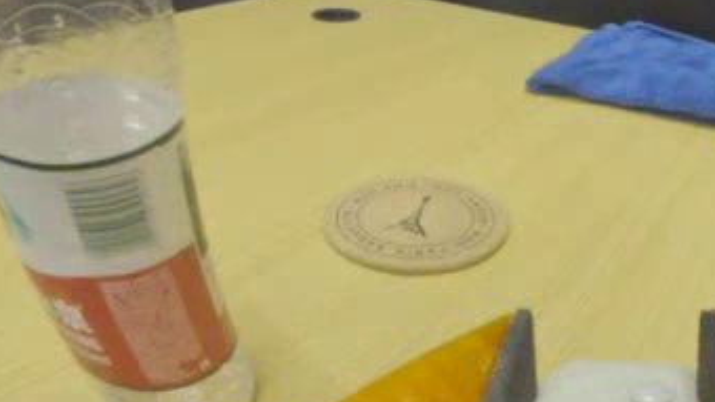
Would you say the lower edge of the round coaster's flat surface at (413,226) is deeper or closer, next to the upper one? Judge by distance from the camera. Closer.
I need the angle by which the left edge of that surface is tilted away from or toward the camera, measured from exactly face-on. 5 degrees away.
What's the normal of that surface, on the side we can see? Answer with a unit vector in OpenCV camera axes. x=-0.08, y=-0.84, z=-0.54
